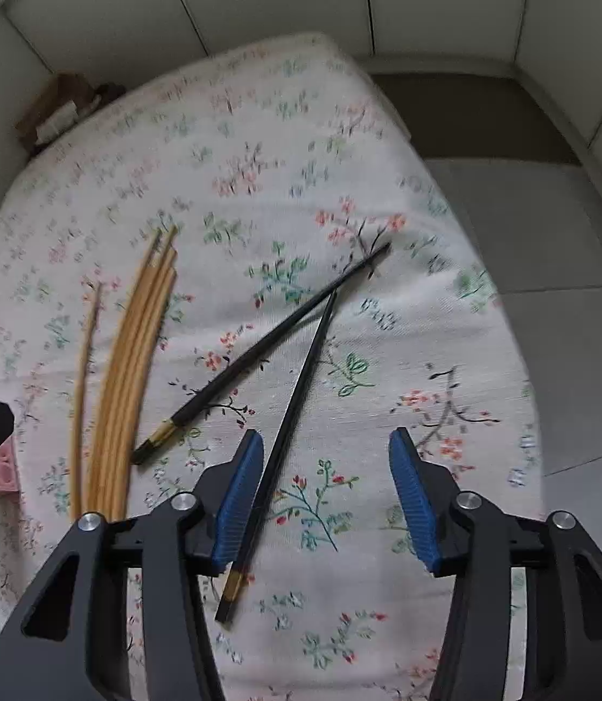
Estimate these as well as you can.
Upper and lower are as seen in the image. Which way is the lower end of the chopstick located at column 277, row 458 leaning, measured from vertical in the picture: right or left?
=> left
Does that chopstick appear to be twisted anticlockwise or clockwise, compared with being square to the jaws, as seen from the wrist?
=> clockwise
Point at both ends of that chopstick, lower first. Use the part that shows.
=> column 222, row 623 and column 336, row 291
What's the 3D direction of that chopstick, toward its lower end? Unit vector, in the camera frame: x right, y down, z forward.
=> [-0.34, 0.93, -0.17]
